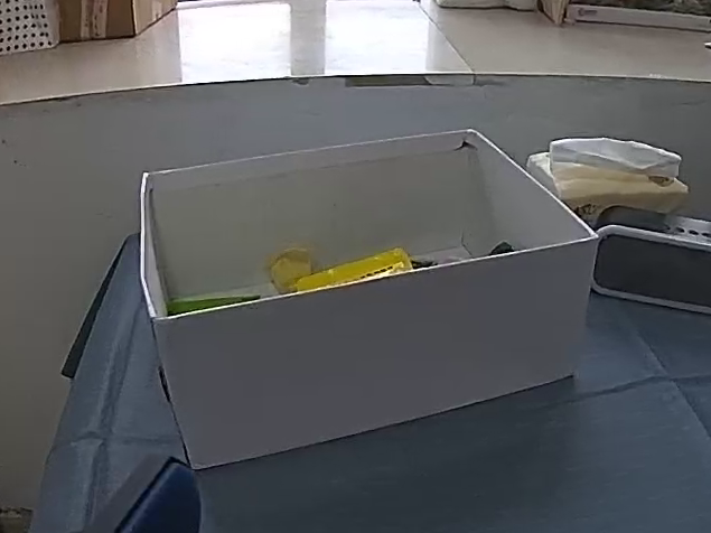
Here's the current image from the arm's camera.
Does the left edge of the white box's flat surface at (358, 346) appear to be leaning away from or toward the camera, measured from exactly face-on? Toward
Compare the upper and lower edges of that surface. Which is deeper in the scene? Lower
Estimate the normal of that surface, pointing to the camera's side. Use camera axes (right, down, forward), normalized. [0.28, 0.50, -0.82]
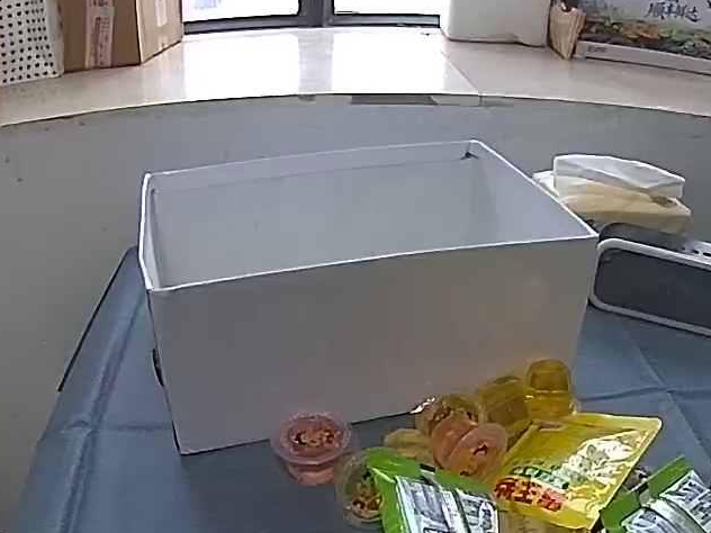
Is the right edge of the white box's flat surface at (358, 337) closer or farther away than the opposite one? Farther away
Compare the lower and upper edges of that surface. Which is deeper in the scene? Lower
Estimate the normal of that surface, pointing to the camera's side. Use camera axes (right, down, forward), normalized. [0.26, 0.45, -0.86]
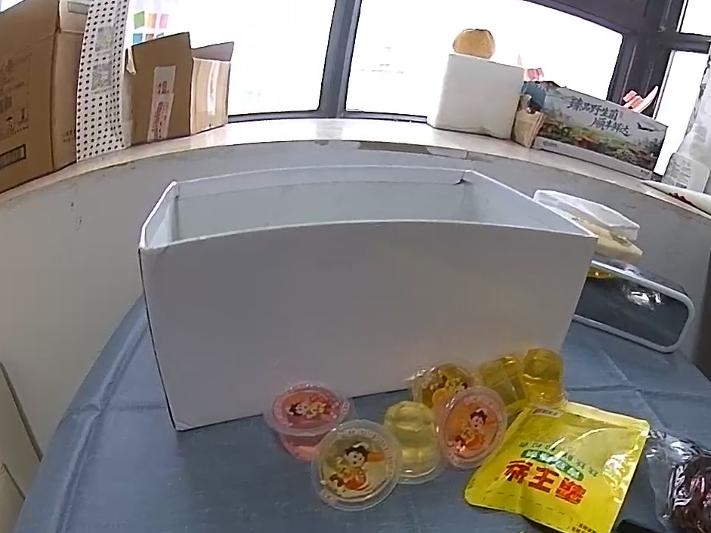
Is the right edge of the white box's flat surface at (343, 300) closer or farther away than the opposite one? Farther away
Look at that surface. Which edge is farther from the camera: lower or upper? Lower
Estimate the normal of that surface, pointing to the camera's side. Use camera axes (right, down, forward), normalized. [0.26, 0.37, -0.89]
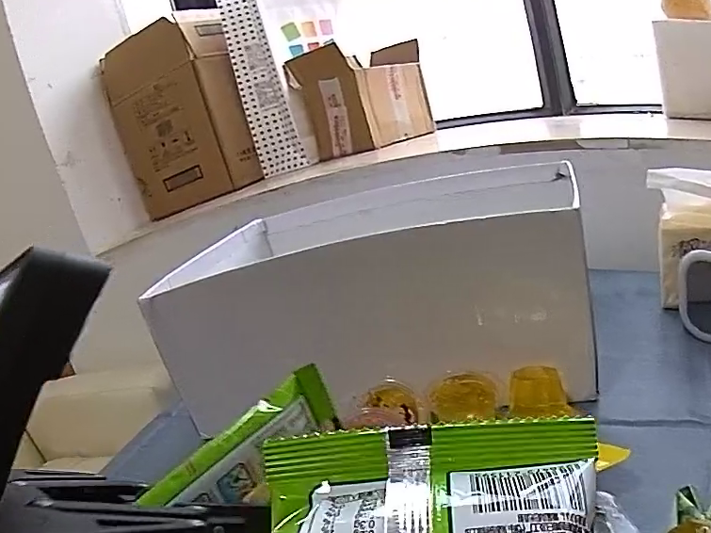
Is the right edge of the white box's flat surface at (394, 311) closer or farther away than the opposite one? Closer
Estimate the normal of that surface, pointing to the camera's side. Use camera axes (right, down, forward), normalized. [-0.29, 0.31, -0.91]
